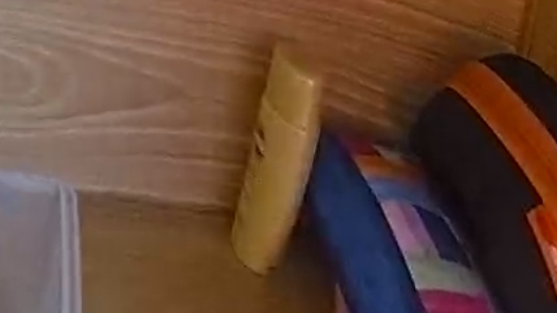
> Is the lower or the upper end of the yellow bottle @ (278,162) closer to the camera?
the upper end
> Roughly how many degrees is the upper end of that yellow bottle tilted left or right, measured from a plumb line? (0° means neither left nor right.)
left by 1°
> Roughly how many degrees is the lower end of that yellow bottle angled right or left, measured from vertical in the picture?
left by 13°
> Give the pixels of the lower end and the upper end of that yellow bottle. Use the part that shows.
(250,270) and (300,52)
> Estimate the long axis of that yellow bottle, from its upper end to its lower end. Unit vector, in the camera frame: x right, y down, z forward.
(-0.26, 0.88, 0.39)
